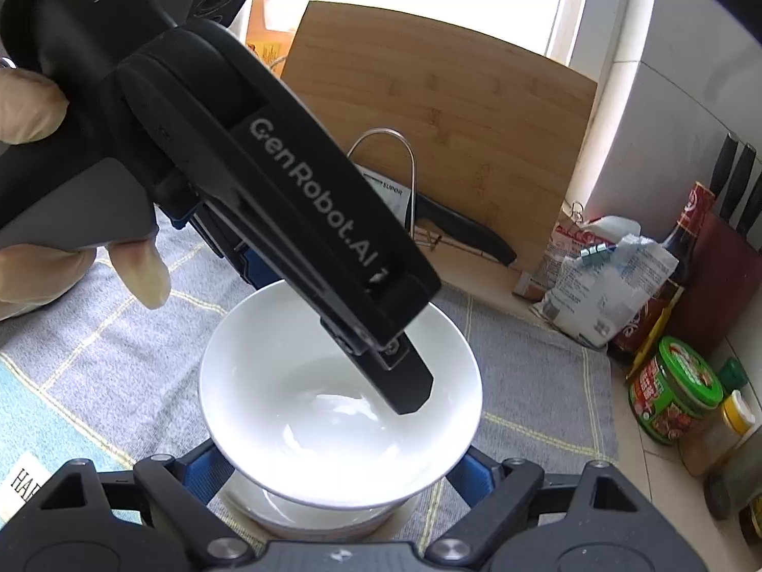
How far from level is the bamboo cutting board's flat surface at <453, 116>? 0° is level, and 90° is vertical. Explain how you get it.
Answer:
Normal (right, down, forward): (-0.17, 0.22, -0.96)
Up: (0.23, -0.80, -0.56)
Result: 71 deg.
